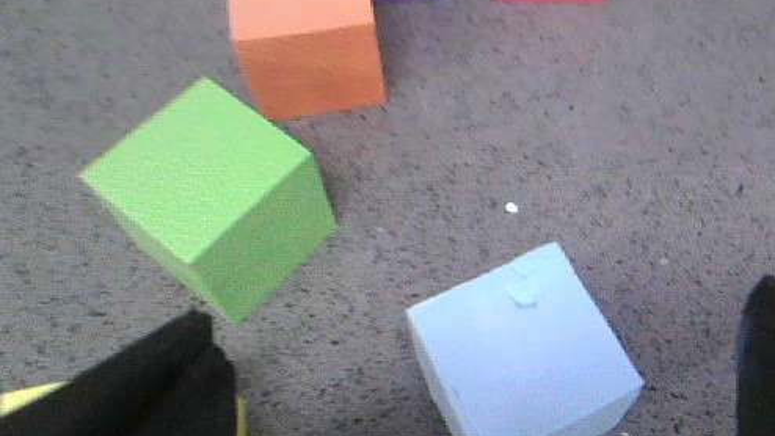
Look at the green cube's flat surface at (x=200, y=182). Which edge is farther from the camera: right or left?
Left

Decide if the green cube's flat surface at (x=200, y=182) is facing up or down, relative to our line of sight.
Up

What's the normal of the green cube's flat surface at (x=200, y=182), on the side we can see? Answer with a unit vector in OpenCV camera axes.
(-0.11, -0.49, -0.87)

